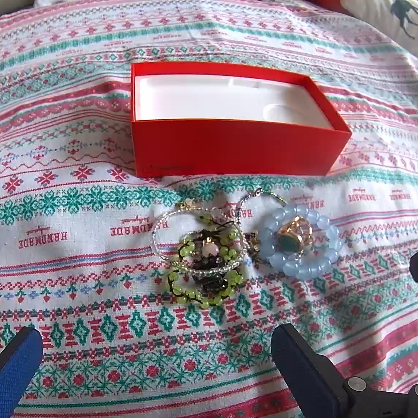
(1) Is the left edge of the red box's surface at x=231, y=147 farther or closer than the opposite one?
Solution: closer
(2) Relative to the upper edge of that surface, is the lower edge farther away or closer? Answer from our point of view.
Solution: farther away
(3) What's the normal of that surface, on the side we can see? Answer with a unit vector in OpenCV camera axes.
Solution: x=0.16, y=0.82, z=-0.55
